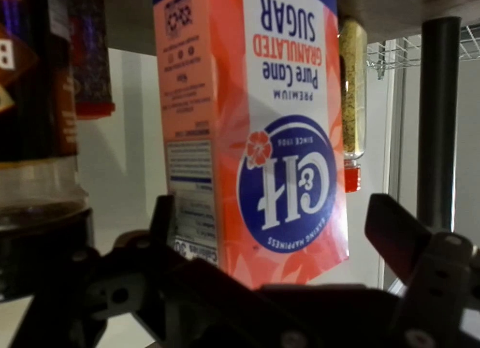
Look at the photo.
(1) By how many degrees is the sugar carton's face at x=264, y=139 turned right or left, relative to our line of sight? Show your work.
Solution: Normal (right, down, forward): [0.70, 0.00, -0.72]
Result: 48° right.
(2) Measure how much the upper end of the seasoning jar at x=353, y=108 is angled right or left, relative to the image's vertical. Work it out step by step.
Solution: Ends: upper x=354, y=17; lower x=353, y=192
Result: 0°.
